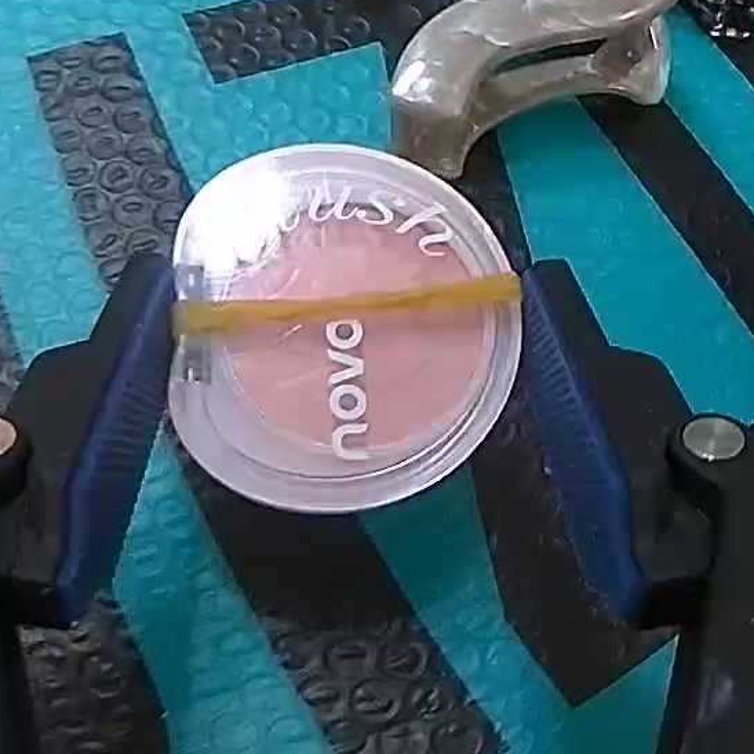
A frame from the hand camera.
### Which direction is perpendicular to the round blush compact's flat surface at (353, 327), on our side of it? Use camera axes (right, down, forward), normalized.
[0.11, -0.16, -0.98]

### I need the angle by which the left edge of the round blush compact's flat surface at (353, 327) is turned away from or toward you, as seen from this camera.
Toward by 5°

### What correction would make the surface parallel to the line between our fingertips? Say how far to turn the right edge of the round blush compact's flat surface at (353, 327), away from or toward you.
Turn it toward me by 3°

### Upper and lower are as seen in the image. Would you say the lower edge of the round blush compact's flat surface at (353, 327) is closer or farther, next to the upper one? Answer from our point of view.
Closer

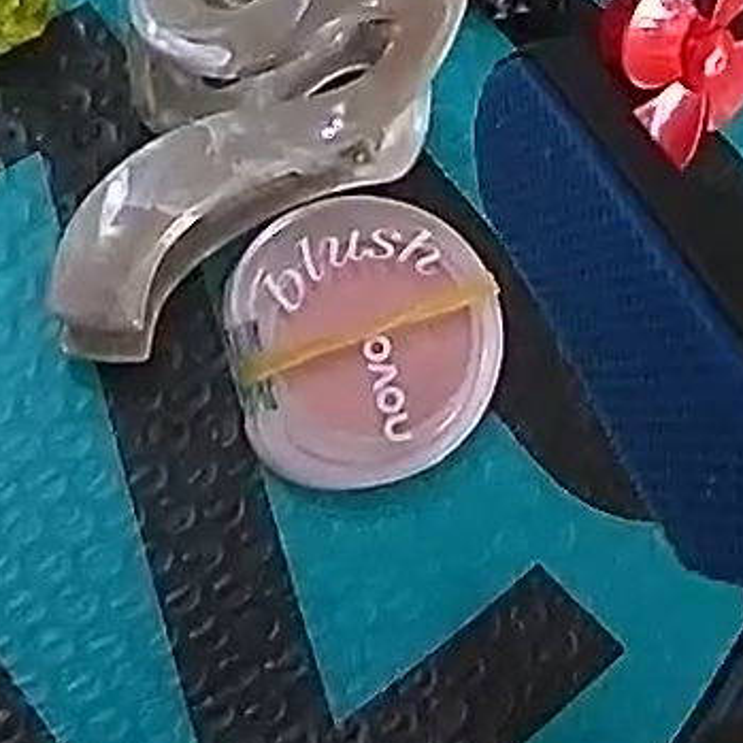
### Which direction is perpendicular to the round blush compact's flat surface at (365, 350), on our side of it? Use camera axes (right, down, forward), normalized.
[0.31, -0.13, -0.94]

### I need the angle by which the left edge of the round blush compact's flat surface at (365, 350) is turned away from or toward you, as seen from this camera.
Toward by 18°

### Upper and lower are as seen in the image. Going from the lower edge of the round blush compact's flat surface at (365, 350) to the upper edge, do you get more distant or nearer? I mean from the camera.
More distant

